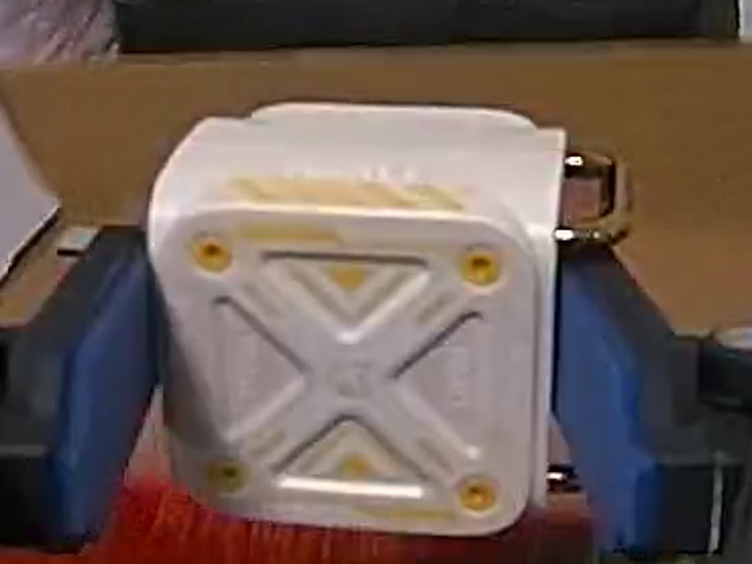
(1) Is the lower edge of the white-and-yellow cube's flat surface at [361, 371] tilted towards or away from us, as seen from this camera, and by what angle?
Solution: Away by 35 deg
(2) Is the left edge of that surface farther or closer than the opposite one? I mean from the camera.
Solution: Farther
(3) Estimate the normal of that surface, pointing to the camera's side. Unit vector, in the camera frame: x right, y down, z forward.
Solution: x=-0.17, y=0.51, z=-0.84
